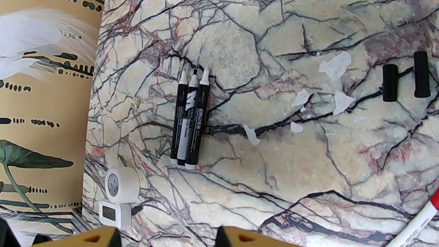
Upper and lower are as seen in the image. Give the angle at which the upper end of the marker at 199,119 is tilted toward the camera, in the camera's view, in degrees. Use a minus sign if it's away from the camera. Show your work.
Ends: upper 206,69; lower 191,169
Axis, lower to upper (right, down, forward): x=0.15, y=-0.99, z=-0.05
Result: 2

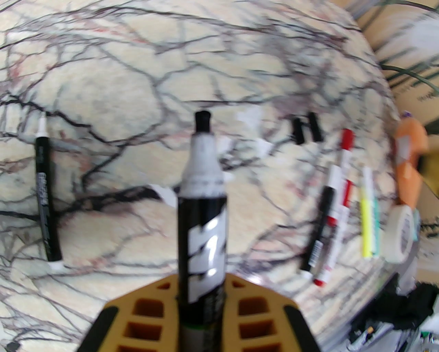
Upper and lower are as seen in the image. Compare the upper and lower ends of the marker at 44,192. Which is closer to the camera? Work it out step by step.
Ends: upper 44,112; lower 57,270
Axis, lower to upper (right, down, forward): x=-0.19, y=-0.98, z=0.10
Result: the lower end

